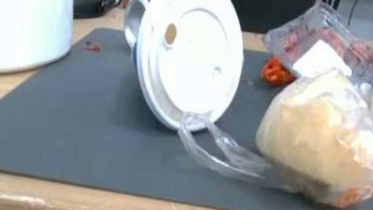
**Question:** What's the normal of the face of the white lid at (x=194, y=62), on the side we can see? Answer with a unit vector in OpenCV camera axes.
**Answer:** x=0.34, y=0.01, z=-0.94

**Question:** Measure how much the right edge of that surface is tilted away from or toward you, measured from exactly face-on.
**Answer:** 21° away

